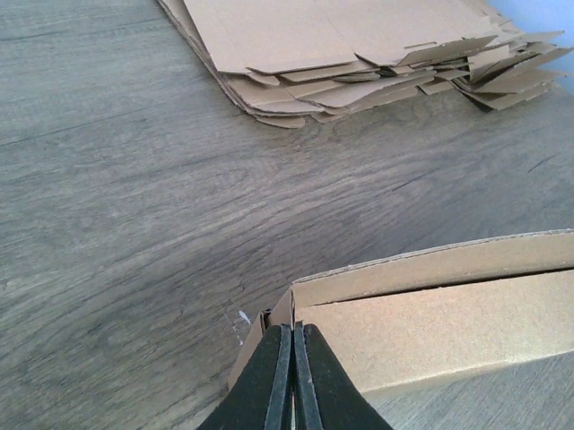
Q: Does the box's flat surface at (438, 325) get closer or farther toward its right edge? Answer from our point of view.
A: Farther
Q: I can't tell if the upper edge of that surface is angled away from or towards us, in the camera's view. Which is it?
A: Away
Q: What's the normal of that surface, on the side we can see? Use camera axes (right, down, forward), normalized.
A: [0.20, -0.44, -0.88]
